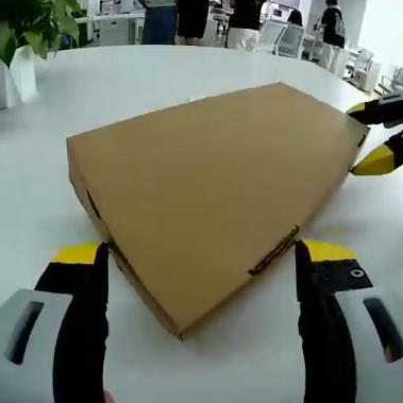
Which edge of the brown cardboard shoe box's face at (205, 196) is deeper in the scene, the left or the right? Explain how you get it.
Normal (right, down, forward): (0.10, -0.62, -0.78)
Result: right
